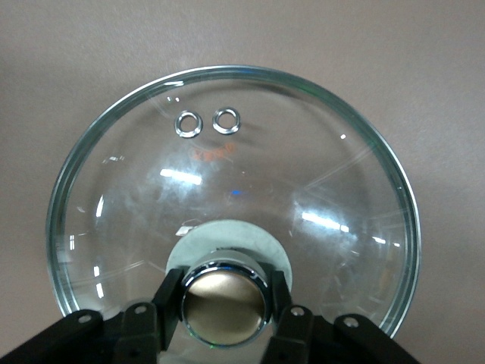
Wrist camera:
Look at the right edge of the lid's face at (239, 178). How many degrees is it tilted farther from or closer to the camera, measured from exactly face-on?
1° closer

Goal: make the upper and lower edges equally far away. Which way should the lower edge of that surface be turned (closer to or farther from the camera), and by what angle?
turn it 7° closer to the camera

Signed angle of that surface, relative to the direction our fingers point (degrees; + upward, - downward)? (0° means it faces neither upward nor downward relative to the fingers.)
-3

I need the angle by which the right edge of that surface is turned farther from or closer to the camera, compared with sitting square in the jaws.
0°

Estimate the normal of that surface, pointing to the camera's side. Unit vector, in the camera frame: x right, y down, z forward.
(-0.02, 0.13, -0.99)

